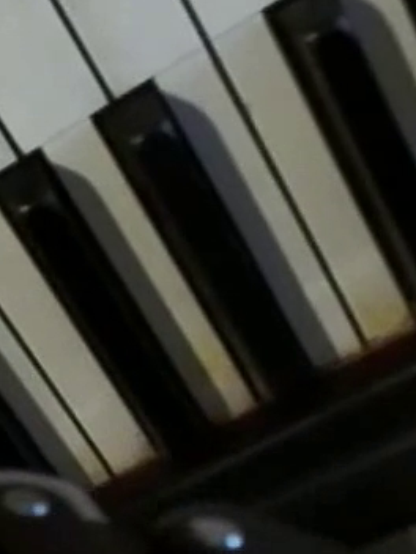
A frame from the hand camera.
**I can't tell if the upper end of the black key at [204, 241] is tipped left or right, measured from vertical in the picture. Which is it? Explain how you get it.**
Ends: upper [124, 96]; lower [288, 391]
Result: left

